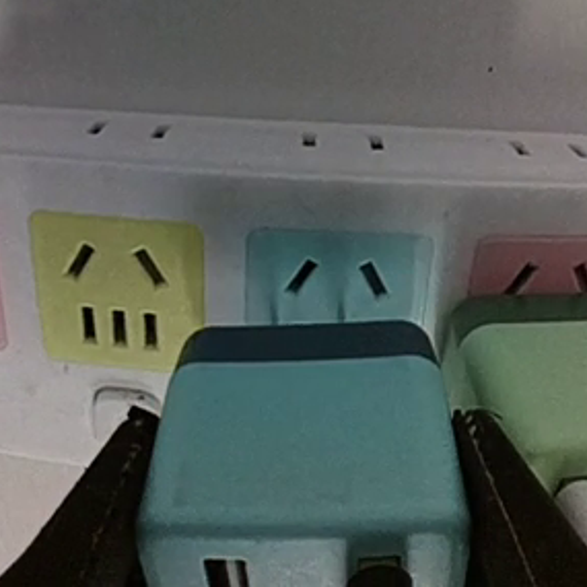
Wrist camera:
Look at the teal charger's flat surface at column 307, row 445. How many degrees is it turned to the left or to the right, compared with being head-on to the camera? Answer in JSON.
{"direction": "left", "degrees": 1}
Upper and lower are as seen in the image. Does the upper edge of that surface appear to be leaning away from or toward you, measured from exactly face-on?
Away.
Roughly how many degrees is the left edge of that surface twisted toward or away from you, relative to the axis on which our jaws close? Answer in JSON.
{"direction": "none", "degrees": 0}
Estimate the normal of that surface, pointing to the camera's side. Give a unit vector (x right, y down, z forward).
x=-0.02, y=-0.82, z=-0.58
